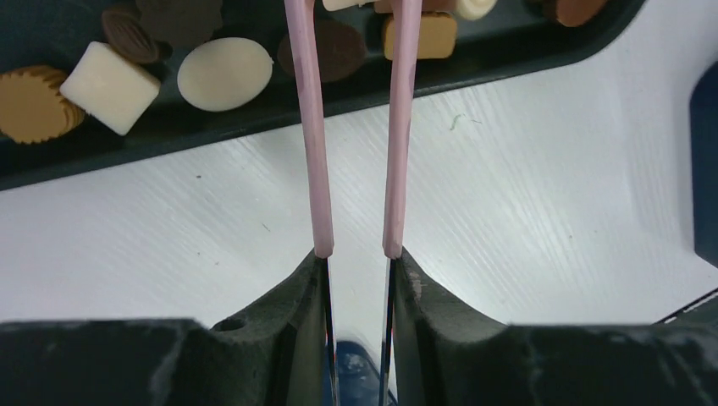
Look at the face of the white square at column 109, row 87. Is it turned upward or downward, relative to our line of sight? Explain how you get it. Normal (right, down, forward): [0.23, 0.44, -0.87]
Result: Downward
